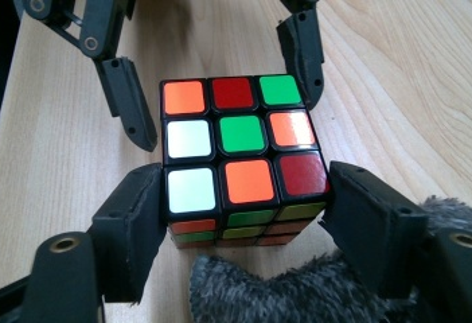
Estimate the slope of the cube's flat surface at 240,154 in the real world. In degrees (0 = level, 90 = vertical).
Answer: 2°.
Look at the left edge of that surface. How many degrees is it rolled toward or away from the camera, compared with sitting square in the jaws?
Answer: 2° toward.
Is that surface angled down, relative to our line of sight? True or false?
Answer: False.
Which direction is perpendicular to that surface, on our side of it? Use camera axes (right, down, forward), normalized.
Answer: [0.09, -0.42, -0.90]
